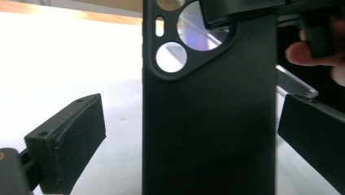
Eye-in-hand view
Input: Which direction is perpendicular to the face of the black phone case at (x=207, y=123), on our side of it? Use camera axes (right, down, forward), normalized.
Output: (0.00, 0.09, -1.00)
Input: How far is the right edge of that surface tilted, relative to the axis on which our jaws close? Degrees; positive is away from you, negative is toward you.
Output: 0
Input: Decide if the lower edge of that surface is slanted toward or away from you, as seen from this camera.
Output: away
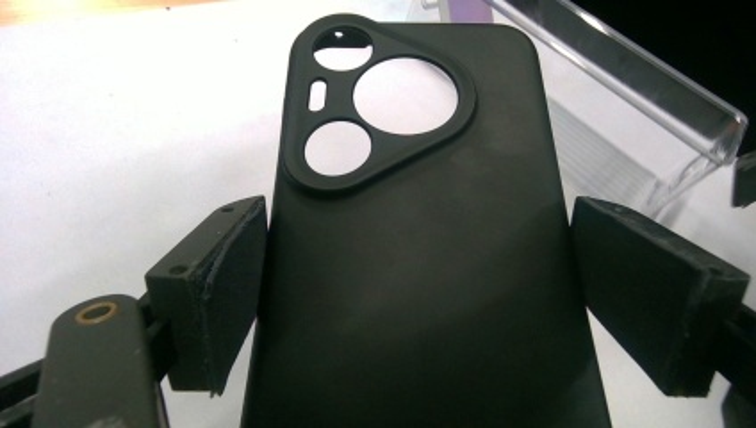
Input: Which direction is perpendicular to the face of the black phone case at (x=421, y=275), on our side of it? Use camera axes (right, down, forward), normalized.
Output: (0.00, -0.34, -0.94)
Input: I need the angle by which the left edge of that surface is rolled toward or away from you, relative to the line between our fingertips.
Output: 0 deg
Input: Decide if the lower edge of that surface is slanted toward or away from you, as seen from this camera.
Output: toward
